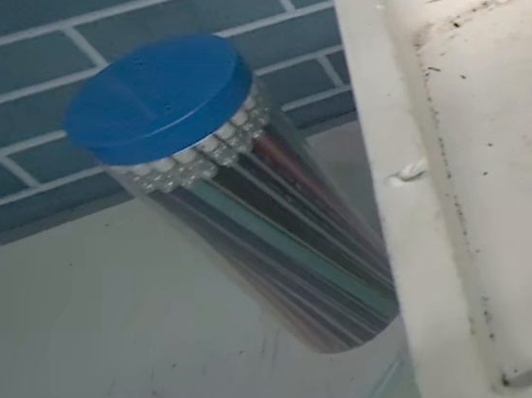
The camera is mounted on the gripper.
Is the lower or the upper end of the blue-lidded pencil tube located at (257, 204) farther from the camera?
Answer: Lower
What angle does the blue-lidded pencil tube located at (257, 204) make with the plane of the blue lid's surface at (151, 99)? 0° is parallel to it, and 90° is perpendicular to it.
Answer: 82°
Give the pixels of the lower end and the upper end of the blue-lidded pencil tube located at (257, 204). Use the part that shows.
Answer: (372, 338) and (126, 54)
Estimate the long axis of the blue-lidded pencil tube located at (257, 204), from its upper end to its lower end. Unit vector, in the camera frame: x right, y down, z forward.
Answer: [0.47, 0.63, 0.62]
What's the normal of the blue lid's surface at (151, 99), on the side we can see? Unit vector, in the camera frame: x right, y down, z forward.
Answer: [-0.50, -0.51, -0.70]
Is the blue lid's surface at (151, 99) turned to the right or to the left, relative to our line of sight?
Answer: Left
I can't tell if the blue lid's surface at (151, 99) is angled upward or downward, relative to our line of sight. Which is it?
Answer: Up
